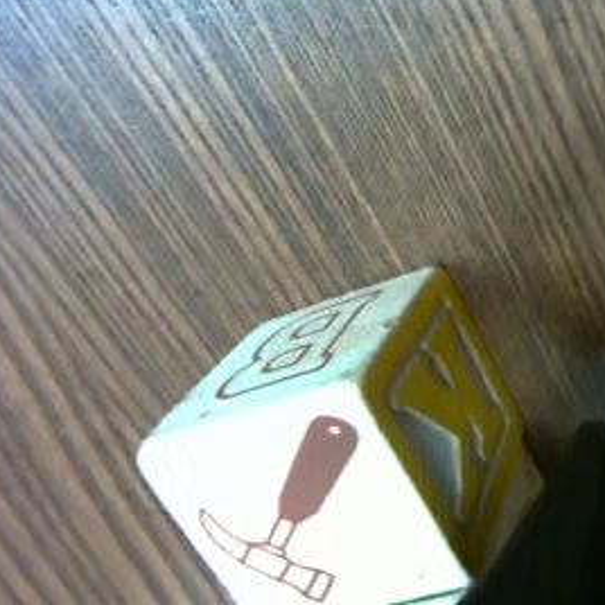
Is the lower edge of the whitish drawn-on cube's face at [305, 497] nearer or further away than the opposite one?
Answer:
further away
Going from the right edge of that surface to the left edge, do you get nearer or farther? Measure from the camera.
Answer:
farther
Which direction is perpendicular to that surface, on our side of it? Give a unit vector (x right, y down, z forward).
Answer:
(-0.43, 0.47, -0.77)
